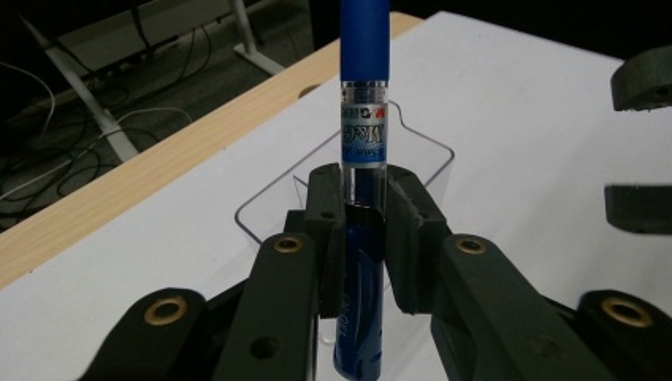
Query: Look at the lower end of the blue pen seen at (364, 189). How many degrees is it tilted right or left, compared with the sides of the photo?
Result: 1° left
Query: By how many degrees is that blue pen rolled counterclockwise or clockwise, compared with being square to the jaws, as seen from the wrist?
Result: 0°
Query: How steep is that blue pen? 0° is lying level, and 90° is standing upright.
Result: 46°
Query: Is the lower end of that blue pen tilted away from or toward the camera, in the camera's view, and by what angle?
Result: 9° away
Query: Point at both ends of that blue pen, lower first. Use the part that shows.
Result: (362, 379) and (366, 0)
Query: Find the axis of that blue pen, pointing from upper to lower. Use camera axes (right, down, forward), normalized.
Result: (0.00, 0.99, 0.12)
